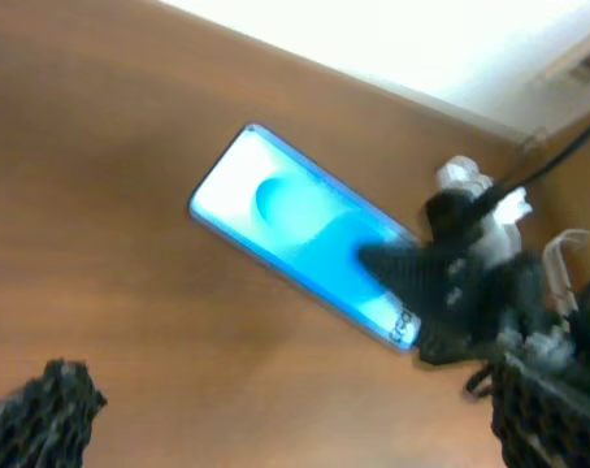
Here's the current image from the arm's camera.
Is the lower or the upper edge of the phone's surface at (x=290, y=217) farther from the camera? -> The upper edge.
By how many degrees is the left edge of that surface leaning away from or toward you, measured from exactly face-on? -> Toward me by 26 deg.
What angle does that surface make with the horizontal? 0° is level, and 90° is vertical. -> 8 deg.
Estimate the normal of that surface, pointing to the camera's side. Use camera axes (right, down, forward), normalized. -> x=0.41, y=-0.36, z=-0.84
